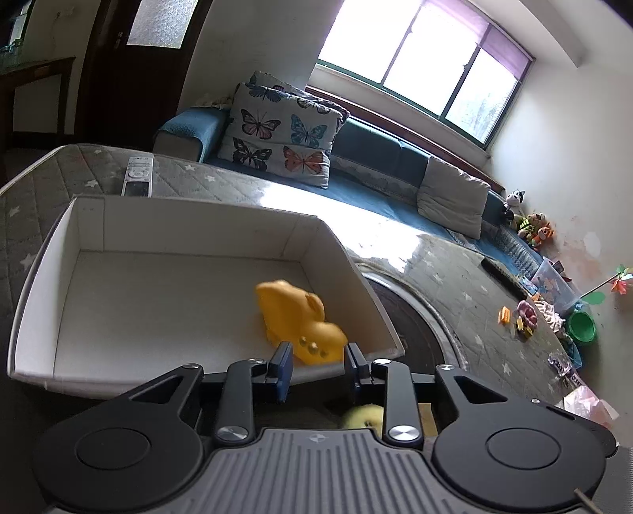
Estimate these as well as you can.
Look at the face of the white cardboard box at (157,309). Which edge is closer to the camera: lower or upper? Lower.
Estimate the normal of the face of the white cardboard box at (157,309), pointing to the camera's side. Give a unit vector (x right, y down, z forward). (0.38, -0.75, -0.55)
